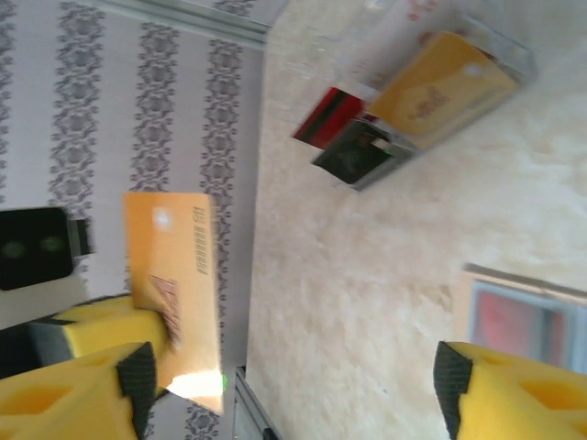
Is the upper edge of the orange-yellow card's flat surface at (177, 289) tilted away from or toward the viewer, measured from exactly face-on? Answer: toward the viewer
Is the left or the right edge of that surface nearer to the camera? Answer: the right edge
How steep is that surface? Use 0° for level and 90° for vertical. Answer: 34°
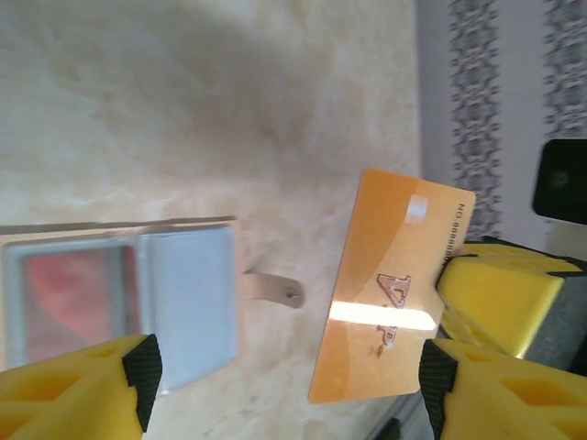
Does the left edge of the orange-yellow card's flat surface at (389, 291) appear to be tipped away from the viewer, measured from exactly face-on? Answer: nope
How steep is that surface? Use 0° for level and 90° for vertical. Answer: 31°
